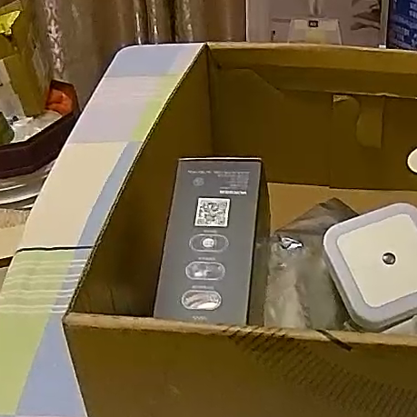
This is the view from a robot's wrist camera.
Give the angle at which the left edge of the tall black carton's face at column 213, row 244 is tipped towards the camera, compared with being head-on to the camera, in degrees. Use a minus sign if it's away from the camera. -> -6
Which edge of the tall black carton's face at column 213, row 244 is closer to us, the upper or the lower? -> lower
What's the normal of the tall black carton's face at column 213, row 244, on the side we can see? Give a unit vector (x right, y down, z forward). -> x=-0.09, y=-0.57, z=-0.82
